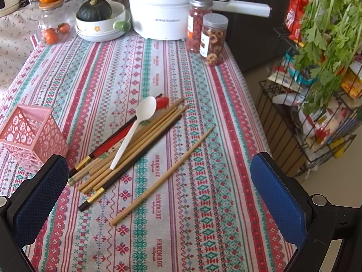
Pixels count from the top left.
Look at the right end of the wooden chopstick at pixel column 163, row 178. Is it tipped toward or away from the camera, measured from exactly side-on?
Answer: Away from the camera
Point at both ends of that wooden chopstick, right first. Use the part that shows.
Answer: column 212, row 127 and column 111, row 225
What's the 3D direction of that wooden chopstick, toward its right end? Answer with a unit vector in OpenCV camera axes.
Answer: x=0.63, y=-0.60, z=0.50
